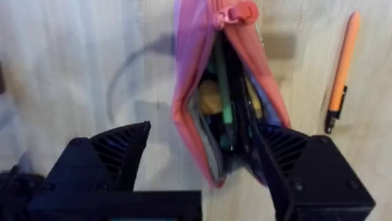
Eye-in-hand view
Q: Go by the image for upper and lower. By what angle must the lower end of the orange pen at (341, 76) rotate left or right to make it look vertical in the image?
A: turn it right by 12°
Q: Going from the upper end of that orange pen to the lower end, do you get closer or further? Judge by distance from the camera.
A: further
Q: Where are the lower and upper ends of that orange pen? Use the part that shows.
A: (329, 133) and (355, 12)
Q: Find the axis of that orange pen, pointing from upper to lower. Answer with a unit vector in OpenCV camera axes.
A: [-0.01, 0.94, 0.33]
